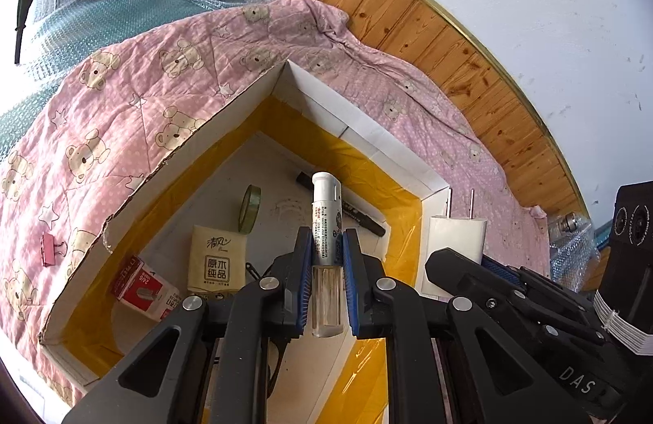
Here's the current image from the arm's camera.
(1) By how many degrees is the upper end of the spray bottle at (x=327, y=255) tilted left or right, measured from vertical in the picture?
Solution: 0°
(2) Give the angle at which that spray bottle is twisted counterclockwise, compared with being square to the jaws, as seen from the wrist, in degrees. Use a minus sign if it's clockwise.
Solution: 0
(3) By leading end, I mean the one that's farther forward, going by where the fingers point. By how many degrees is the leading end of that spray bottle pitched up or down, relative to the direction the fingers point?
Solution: up by 52°
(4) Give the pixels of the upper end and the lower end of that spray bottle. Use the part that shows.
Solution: (x=327, y=172) and (x=327, y=336)
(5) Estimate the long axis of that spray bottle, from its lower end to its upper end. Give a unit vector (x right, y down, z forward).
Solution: x=0.00, y=-0.97, z=0.22
